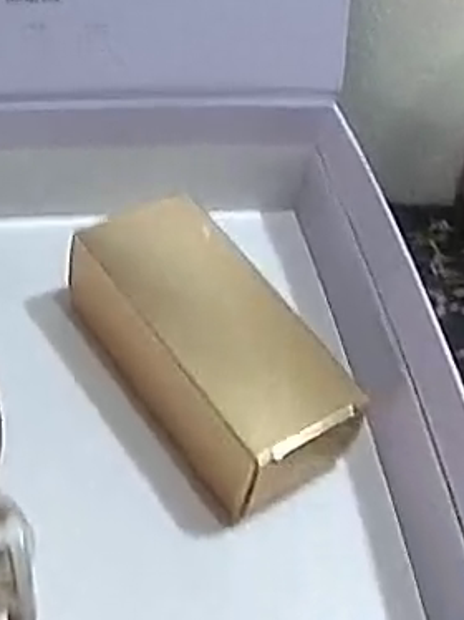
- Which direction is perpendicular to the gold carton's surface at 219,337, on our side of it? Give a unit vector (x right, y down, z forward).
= (0.17, -0.61, -0.78)
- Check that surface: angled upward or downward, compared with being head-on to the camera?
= Up
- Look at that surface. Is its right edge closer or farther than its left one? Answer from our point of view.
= Farther
